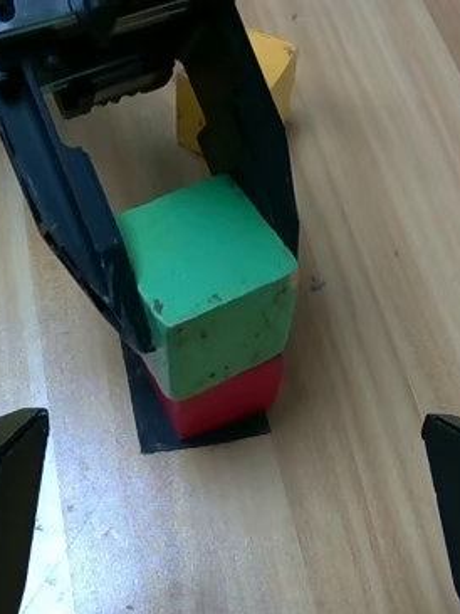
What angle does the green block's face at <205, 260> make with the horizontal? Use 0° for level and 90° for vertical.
7 deg.
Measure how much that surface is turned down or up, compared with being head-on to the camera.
44 deg up.
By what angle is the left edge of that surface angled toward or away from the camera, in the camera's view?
0 deg.
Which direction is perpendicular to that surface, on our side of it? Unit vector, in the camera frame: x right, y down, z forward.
x=0.03, y=-0.64, z=-0.77
